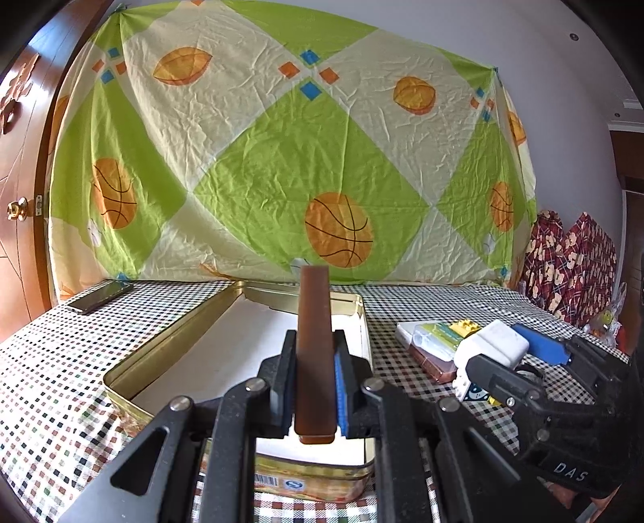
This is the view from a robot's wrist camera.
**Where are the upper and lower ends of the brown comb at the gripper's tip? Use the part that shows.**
(313, 265) and (316, 444)

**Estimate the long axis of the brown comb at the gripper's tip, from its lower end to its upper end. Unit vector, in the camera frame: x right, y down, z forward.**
(-0.04, -0.69, 0.72)

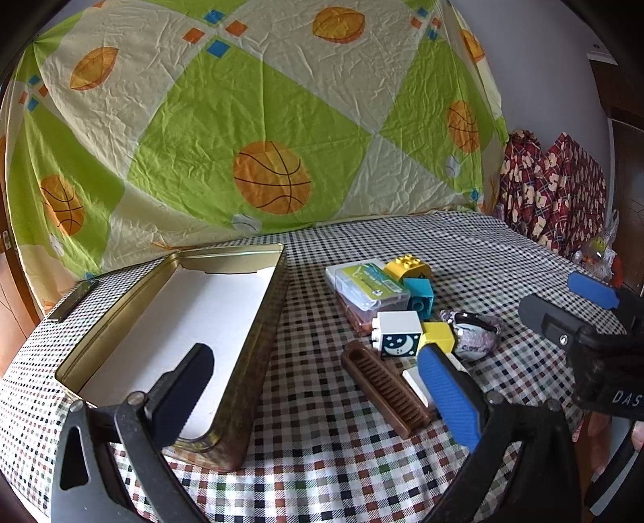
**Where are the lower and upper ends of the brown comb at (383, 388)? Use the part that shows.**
(421, 430) and (346, 344)

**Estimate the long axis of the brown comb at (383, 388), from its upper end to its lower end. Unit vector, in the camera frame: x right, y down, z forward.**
(0.42, 0.34, -0.84)

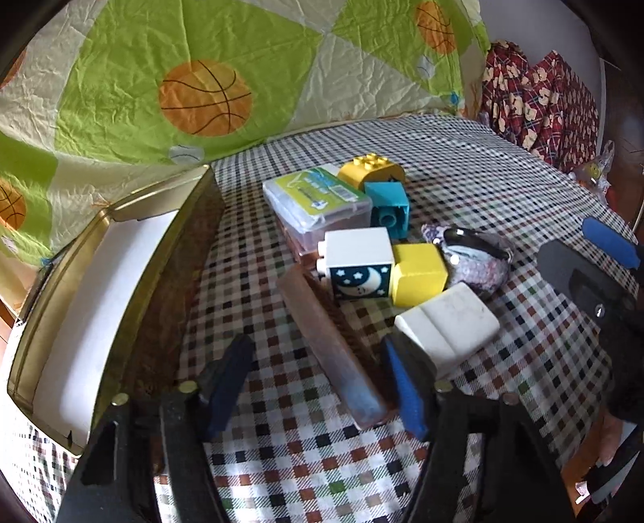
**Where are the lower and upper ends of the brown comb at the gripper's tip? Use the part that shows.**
(386, 420) and (288, 268)

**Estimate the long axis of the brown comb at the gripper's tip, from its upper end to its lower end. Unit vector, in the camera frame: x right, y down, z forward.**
(0.46, 0.58, -0.68)

